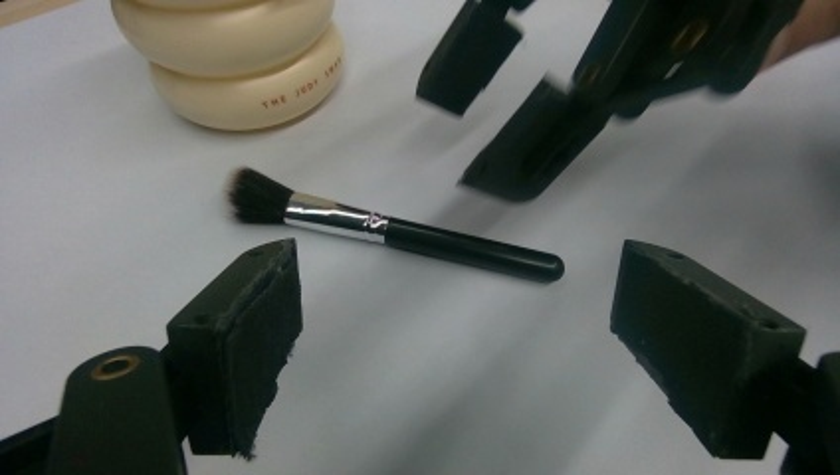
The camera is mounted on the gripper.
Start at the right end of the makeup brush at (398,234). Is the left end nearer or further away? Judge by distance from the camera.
Further away
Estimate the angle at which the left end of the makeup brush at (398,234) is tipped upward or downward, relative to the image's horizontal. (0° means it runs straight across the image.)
Upward by 13 deg
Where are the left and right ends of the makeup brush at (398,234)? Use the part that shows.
(227,194) and (563,272)
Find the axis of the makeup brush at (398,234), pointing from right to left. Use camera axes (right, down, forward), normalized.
(-0.96, -0.22, 0.14)
